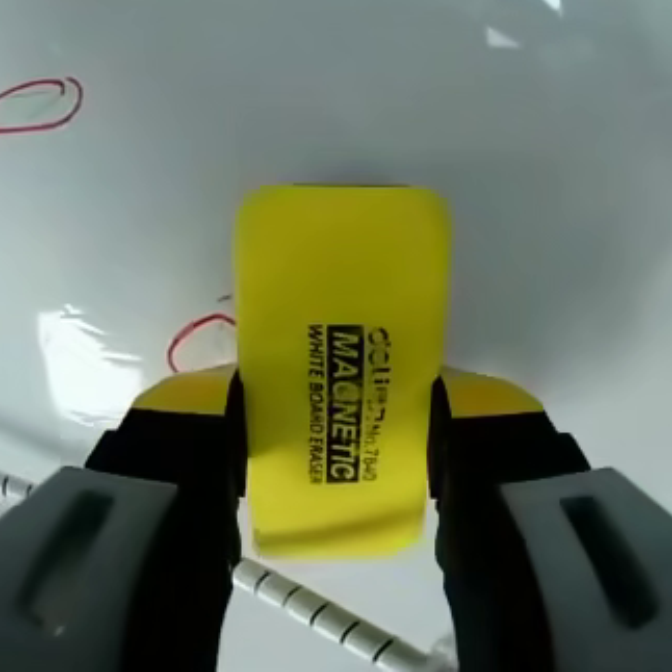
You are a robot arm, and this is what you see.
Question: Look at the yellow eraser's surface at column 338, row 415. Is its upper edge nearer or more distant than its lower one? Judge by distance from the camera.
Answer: nearer

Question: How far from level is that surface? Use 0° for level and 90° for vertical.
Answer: 4°

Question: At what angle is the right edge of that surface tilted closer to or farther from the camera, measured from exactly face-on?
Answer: farther by 3°

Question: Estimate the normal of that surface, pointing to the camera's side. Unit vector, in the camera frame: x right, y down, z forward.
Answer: [0.04, 0.28, -0.96]

